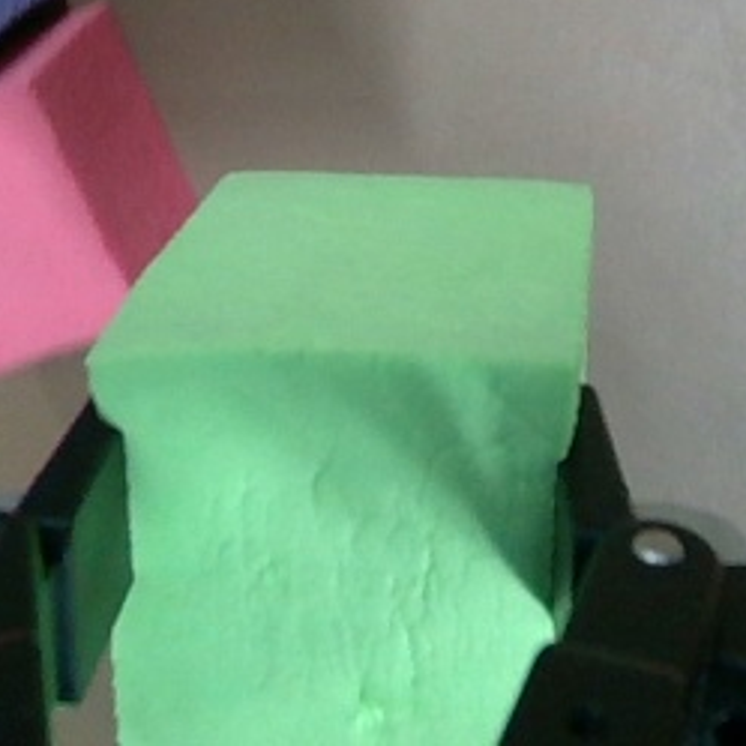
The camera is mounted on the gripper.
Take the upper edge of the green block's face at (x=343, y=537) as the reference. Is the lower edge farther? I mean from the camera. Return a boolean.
True
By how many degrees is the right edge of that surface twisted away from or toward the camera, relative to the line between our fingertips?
5° toward
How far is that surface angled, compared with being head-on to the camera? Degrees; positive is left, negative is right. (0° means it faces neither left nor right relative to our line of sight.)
10
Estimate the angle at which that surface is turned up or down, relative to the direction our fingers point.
8° down
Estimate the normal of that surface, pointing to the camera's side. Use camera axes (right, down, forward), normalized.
x=-0.12, y=0.48, z=-0.87
